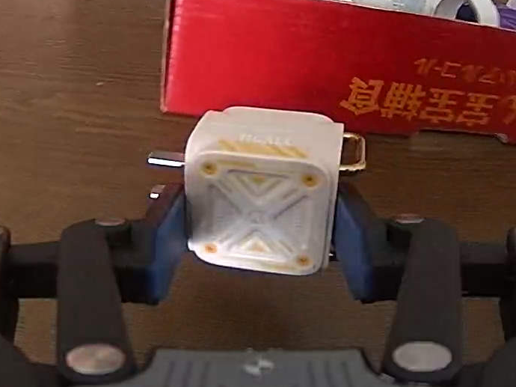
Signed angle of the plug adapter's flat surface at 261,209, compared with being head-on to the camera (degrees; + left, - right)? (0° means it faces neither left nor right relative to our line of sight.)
5

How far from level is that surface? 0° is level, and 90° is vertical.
72 degrees

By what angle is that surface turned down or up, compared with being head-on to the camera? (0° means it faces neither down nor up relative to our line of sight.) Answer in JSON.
{"direction": "down", "degrees": 25}

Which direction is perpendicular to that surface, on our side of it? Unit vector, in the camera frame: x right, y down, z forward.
(-0.09, 0.39, -0.92)

